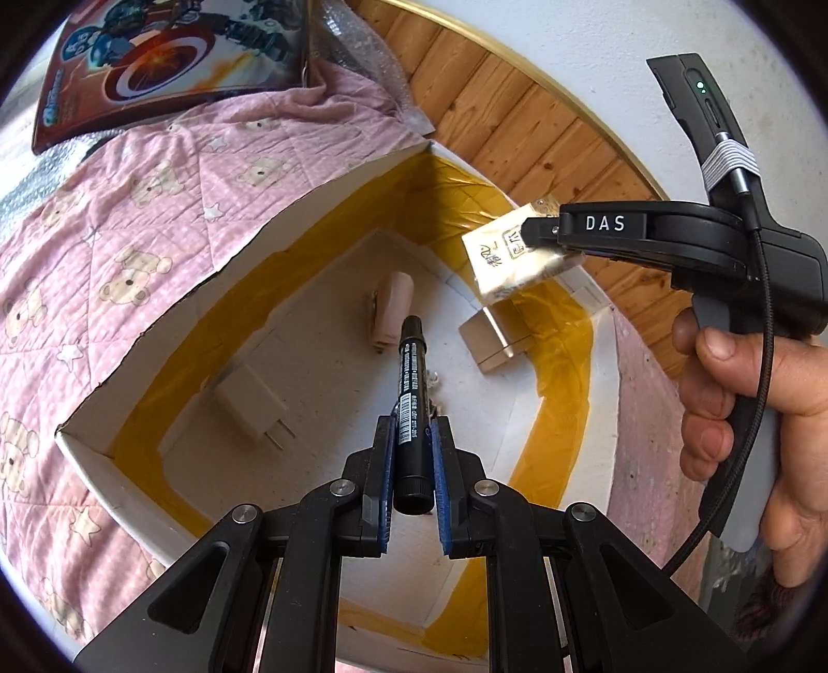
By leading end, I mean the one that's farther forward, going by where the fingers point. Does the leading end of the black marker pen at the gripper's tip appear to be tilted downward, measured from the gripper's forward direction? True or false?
false
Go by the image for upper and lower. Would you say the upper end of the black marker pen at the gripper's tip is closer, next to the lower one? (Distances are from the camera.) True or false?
false
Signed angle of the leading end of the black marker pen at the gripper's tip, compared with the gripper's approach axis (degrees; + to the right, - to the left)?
1
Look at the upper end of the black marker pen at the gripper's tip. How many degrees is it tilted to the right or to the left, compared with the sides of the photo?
0°
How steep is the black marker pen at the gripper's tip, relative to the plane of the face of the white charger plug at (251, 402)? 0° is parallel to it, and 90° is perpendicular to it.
27°
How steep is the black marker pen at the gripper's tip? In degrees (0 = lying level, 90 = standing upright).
27°
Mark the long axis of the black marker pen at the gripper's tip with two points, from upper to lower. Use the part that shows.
(412, 315) and (414, 515)
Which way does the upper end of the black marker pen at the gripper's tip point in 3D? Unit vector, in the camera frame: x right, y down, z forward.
[-0.01, -0.51, 0.86]
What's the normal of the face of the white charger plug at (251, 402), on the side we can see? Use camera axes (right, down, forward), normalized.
[0.56, -0.37, -0.74]
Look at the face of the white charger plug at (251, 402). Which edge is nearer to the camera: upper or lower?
the lower edge
